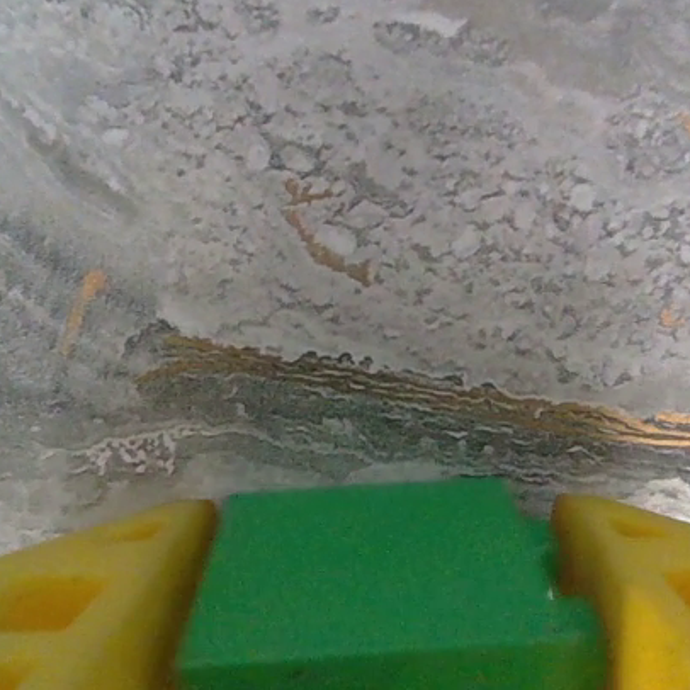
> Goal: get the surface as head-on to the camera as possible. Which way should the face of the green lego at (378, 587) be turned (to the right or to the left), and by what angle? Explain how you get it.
Normal (right, down, forward): [-0.04, -0.92, -0.39]
Result: Turn it 2° right.
